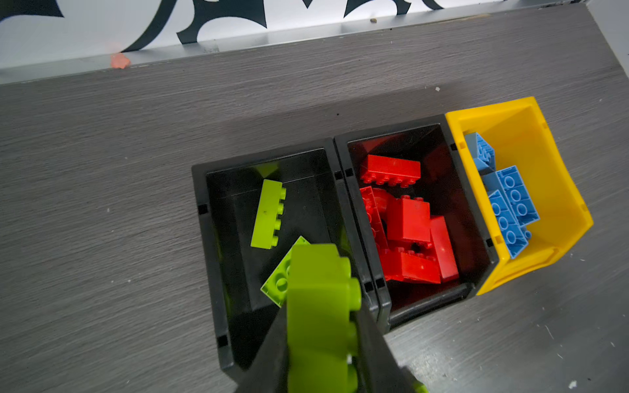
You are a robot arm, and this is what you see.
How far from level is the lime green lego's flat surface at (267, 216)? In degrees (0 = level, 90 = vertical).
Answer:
1°.
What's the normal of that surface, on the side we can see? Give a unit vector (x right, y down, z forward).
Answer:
[0.11, -0.21, -0.97]
